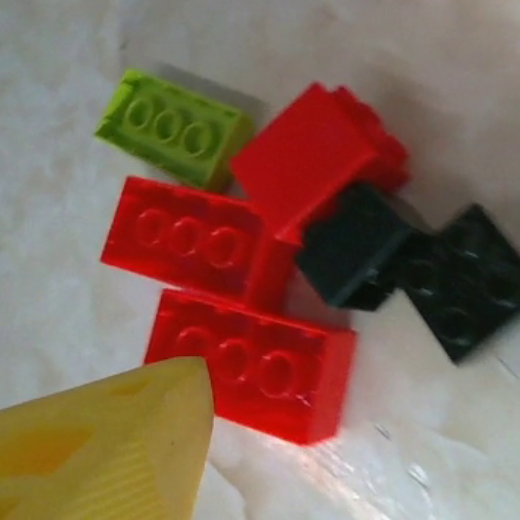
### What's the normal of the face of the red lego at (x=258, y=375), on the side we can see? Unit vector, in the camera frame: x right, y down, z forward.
[-0.56, -0.16, -0.81]

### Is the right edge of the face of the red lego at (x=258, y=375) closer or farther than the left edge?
closer

